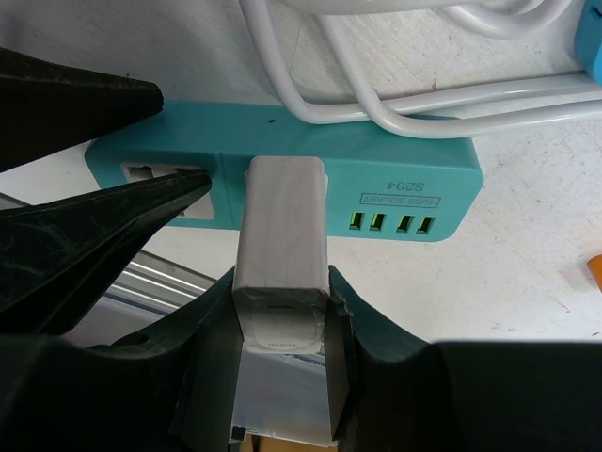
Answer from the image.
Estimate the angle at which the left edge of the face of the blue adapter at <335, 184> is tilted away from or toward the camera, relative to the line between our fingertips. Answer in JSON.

{"direction": "away", "degrees": 2}

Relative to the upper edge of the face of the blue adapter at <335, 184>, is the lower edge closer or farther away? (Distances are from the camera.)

Farther away.

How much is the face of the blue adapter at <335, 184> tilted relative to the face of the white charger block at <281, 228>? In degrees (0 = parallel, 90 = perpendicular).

84 degrees.

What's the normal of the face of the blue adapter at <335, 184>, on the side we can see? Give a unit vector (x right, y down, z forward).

[-0.05, 0.75, -0.66]

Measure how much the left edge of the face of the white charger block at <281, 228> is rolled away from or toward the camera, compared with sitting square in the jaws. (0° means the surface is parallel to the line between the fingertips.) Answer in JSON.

{"direction": "away", "degrees": 1}

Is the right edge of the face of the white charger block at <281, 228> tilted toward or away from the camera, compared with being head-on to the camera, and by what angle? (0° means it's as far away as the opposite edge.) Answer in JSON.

{"direction": "toward", "degrees": 4}

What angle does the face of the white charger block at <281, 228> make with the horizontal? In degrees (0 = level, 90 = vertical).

87 degrees.

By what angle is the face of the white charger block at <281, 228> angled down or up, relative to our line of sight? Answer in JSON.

{"direction": "up", "degrees": 35}

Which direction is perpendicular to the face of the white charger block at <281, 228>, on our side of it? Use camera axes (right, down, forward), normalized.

[-0.02, -0.57, -0.82]

